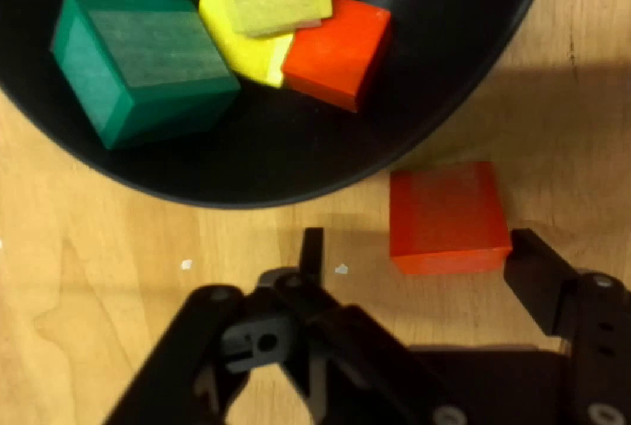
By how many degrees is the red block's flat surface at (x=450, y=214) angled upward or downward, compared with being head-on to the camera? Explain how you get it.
Normal (right, down, forward): x=-0.27, y=-0.70, z=-0.66
Result: upward by 45 degrees
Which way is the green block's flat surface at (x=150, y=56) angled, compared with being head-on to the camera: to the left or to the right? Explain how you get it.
Normal (right, down, forward): x=0.59, y=-0.37, z=-0.72
Result: to the right
